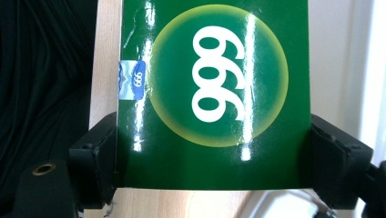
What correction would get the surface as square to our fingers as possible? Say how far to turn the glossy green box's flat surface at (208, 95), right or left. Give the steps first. Normal (right, down, forward): x=0.01, y=-0.06, z=-1.00
Fingers: x=-0.01, y=-0.31, z=0.95
Result: 0°
